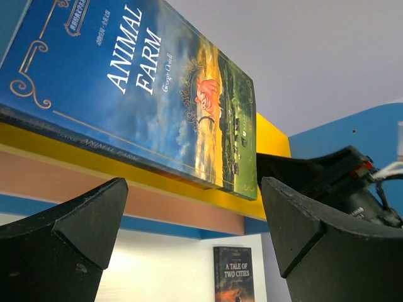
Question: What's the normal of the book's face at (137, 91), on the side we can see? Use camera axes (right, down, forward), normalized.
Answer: x=0.69, y=-0.18, z=-0.70

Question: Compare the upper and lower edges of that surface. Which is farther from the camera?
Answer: Upper.

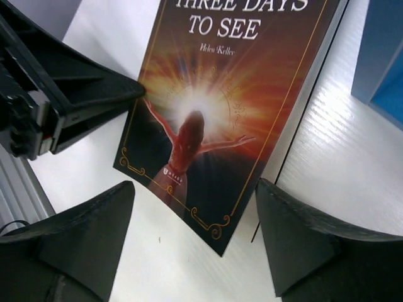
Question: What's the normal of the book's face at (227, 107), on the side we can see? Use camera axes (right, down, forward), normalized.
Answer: x=-0.53, y=-0.01, z=-0.85

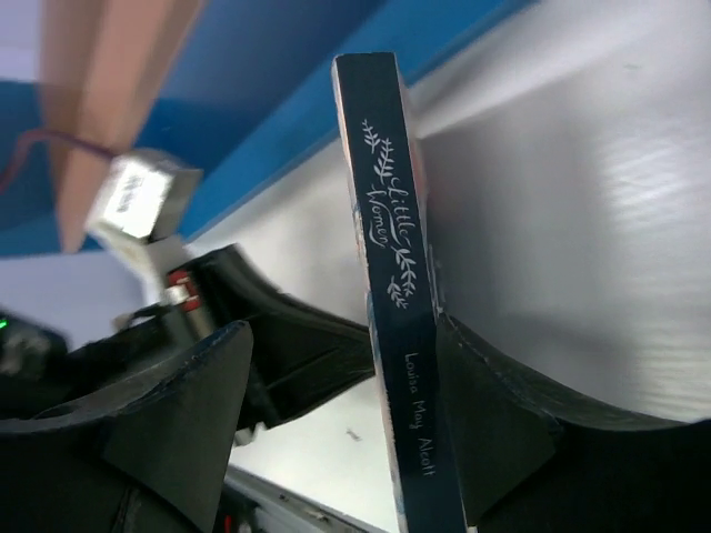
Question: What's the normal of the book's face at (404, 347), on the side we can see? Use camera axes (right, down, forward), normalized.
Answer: x=0.06, y=-0.04, z=-1.00

